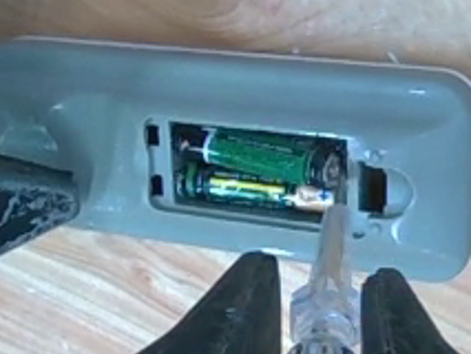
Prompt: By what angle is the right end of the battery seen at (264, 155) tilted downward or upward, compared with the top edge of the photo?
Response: 9° down

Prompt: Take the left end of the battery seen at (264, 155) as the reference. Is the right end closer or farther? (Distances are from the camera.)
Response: closer

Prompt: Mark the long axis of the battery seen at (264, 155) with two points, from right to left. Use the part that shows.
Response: (344, 167) and (183, 142)

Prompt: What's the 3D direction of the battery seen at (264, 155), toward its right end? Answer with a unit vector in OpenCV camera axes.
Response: (0.90, 0.15, -0.41)

